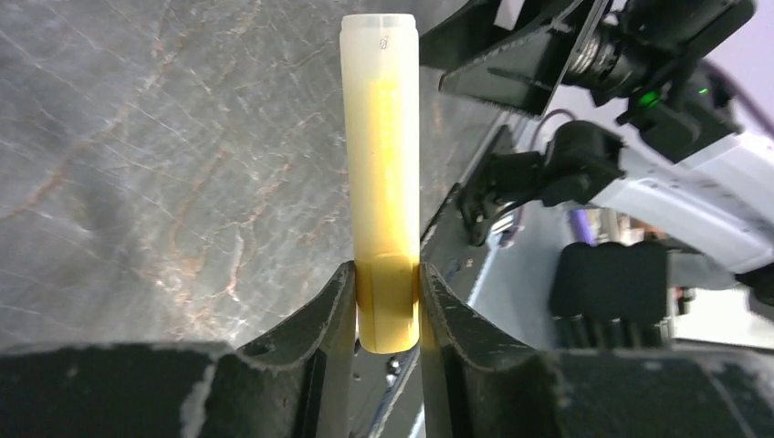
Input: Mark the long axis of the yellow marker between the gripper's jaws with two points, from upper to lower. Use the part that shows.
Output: column 379, row 14 and column 390, row 352
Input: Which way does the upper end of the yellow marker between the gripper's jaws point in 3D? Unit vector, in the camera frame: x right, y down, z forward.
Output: x=-0.03, y=-0.94, z=-0.33
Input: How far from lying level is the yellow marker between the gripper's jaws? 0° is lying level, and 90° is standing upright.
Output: 12 deg
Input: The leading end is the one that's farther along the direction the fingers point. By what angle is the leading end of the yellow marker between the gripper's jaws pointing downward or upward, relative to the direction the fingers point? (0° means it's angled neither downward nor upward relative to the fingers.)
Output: upward by 59 deg
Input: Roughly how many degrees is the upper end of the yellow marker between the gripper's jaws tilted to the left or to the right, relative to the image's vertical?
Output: to the left by 2 deg
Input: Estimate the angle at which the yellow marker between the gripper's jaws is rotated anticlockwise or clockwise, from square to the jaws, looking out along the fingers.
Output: anticlockwise by 1 deg
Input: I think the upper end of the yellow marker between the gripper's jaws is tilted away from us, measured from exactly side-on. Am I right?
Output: no
